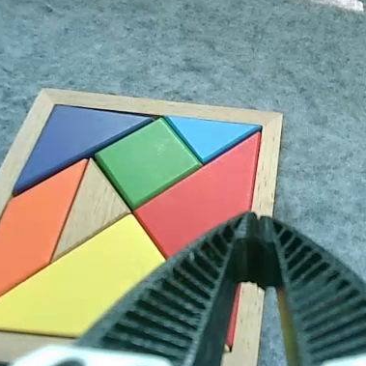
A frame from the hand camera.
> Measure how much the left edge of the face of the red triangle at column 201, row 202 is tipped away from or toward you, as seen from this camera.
away from me by 5°
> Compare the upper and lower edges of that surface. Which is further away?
the upper edge
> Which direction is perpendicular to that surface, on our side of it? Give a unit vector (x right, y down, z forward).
(-0.11, -0.48, -0.87)
